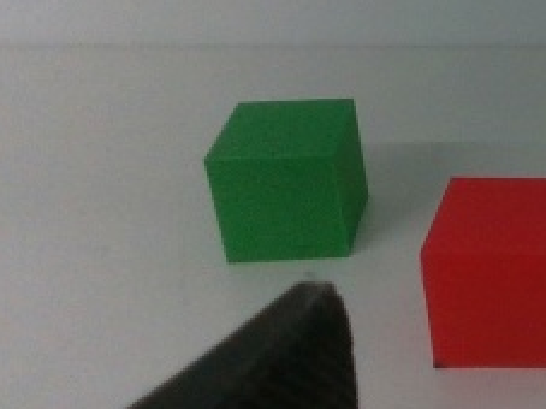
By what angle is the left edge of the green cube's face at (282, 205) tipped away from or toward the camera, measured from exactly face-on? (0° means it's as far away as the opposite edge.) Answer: Away from the camera by 11 degrees
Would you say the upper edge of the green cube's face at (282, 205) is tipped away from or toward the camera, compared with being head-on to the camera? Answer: Toward the camera
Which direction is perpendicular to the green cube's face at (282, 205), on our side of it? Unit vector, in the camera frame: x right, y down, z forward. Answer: [-0.18, 0.52, -0.84]
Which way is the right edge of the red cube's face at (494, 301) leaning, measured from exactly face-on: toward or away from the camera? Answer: Toward the camera
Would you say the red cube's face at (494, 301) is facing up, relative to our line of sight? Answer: No
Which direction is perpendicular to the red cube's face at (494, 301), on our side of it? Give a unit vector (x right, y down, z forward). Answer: [-0.30, 0.55, -0.78]
